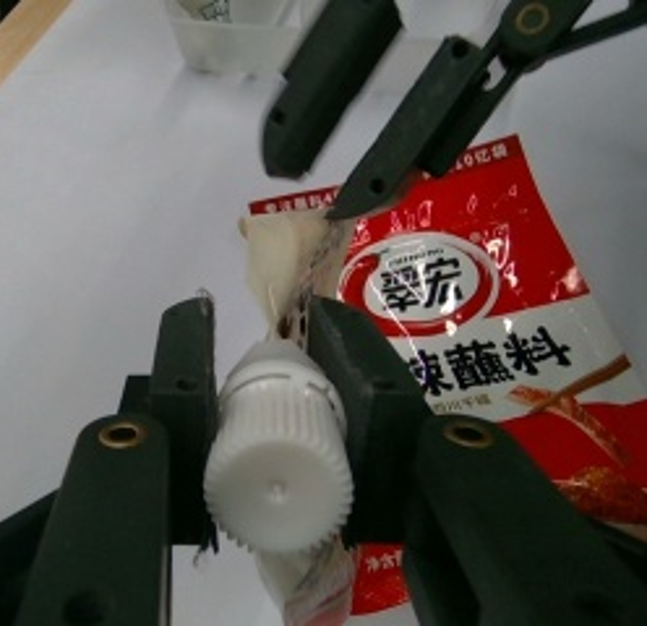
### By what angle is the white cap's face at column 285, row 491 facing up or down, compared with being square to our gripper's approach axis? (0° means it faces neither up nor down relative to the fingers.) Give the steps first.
Normal (right, down, forward): (0.10, 0.27, -0.96)
Fingers: (-0.20, -0.30, 0.93)
Result: 2° up

